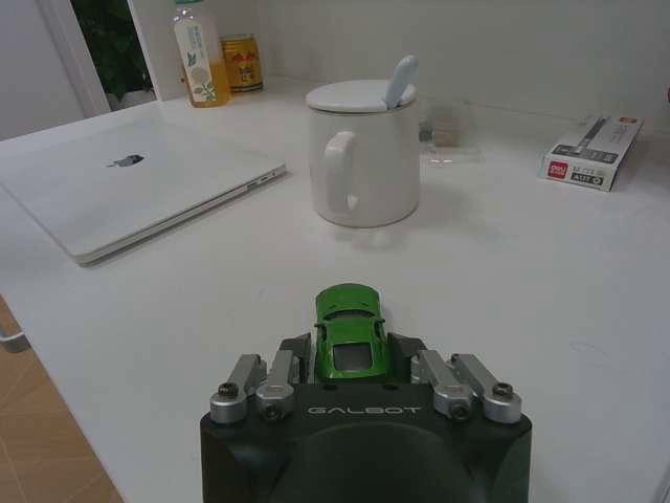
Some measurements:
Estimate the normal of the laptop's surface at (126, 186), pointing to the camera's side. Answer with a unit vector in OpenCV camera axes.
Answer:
[-0.09, -0.81, -0.57]
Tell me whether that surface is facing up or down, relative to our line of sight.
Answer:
Up.
